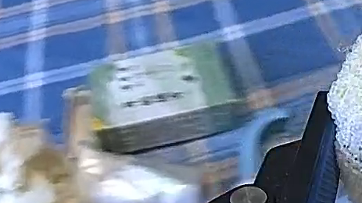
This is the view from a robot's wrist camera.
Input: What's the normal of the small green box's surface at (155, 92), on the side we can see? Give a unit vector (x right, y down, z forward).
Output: (-0.14, -0.67, -0.73)
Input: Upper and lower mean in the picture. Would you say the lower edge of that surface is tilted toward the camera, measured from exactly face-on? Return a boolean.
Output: True
